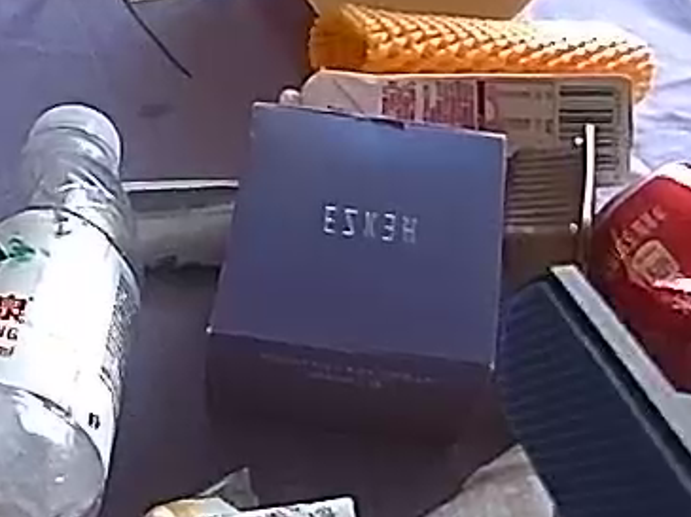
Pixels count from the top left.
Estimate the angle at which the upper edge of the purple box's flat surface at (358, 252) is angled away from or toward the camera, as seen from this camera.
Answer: 30 degrees away.
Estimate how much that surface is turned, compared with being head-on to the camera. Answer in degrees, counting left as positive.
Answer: -8
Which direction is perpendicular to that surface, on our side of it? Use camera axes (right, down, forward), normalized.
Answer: (0.11, -0.49, -0.87)
